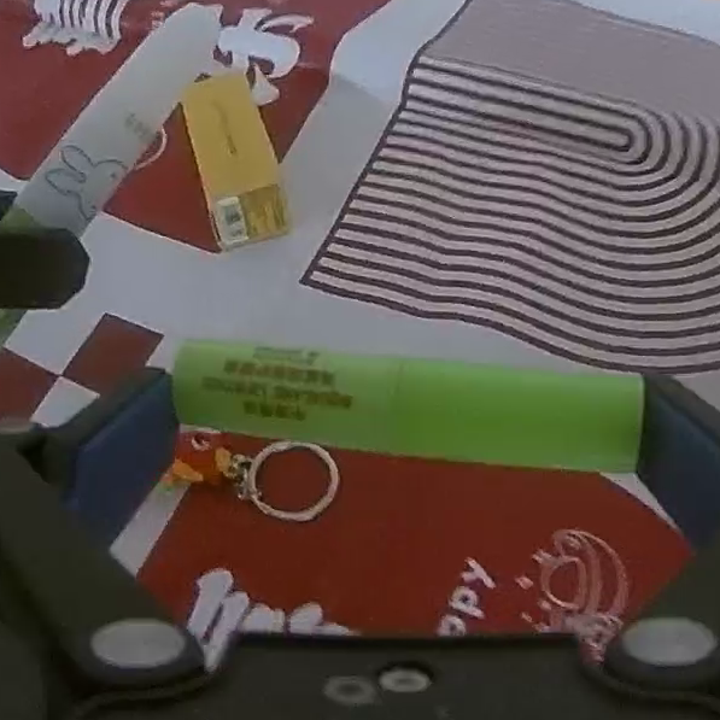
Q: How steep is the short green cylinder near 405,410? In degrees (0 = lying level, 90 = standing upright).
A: 1°
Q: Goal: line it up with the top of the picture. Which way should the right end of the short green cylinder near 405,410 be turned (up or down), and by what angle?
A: Turn it up by 8°
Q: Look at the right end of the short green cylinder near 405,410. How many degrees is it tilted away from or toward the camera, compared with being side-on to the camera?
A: Toward by 7°
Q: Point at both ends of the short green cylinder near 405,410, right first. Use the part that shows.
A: 641,436 and 171,372
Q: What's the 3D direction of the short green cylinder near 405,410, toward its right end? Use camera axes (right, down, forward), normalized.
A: (0.98, 0.14, -0.17)
